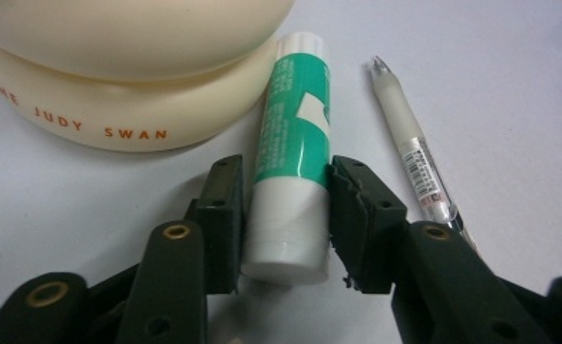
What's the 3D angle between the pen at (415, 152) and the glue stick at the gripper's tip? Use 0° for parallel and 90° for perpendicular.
15 degrees
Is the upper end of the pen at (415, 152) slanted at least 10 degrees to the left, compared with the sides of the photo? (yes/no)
yes
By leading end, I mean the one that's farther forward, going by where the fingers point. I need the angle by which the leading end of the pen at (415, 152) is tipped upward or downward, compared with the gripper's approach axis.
44 degrees up
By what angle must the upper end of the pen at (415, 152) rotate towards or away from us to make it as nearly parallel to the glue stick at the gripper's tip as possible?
turn it 8 degrees away from us
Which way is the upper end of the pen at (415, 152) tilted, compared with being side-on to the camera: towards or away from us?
away
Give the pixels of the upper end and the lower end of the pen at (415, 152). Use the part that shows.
(373, 58) and (460, 255)
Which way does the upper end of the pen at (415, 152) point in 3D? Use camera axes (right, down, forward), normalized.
(-0.17, -0.87, 0.46)
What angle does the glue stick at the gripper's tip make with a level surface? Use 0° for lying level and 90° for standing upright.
3 degrees
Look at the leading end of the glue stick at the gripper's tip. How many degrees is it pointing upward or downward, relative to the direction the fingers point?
44 degrees up
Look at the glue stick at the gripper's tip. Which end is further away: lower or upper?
upper
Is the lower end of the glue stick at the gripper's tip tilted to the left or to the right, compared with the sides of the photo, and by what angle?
5 degrees left
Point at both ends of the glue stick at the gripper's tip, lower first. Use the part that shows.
(280, 283) and (303, 32)
